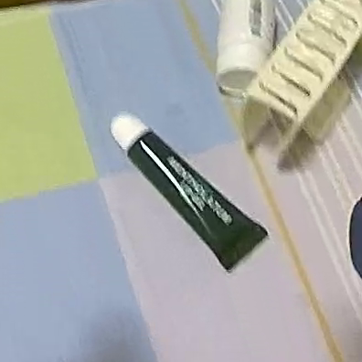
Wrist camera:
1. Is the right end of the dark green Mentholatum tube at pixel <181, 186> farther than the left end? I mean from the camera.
no
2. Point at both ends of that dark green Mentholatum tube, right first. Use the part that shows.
<250, 253> and <114, 118>
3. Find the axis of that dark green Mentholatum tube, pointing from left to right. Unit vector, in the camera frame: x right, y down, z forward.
(0.69, 0.69, -0.20)
